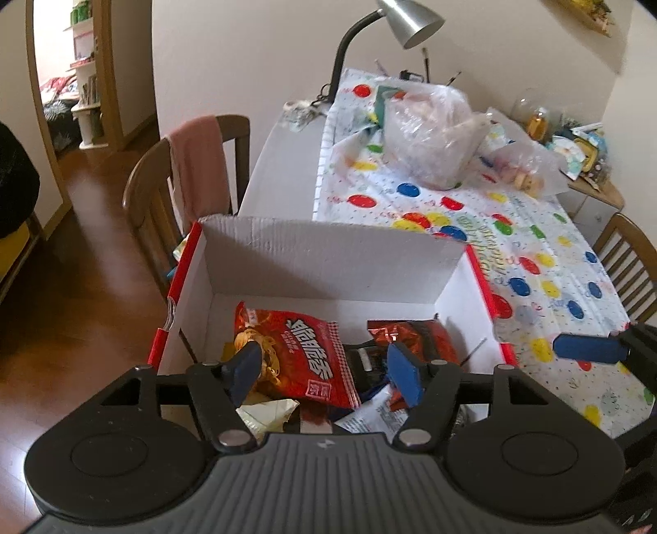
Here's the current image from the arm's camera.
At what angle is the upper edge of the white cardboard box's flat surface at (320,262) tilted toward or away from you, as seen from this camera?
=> 42 deg toward
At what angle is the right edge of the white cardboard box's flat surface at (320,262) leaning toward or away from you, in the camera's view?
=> 3 deg away
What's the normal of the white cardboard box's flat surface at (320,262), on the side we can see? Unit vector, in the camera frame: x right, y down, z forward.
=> x=0.05, y=0.68, z=-0.73
